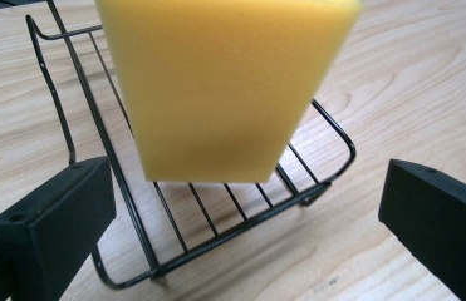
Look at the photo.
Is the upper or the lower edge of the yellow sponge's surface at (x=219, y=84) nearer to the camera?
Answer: the upper edge
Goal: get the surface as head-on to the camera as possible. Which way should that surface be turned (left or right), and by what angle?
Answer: turn it 2° left
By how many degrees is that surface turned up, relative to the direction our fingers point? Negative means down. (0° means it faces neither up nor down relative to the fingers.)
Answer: -39
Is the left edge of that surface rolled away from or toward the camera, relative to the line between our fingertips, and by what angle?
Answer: 1° toward the camera
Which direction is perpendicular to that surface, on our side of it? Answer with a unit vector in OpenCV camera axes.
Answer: x=0.05, y=0.84, z=-0.55
